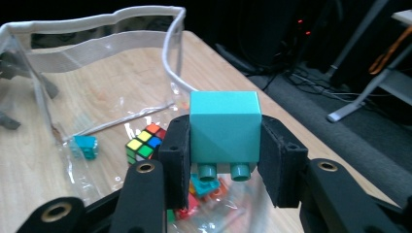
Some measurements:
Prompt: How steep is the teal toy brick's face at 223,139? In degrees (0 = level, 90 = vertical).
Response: 49°

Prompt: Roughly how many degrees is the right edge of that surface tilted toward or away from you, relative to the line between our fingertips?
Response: 0°

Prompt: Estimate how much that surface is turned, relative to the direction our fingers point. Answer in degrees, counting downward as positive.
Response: -15

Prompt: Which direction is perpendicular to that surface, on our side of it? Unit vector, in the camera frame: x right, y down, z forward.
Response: (0.00, 0.06, -1.00)

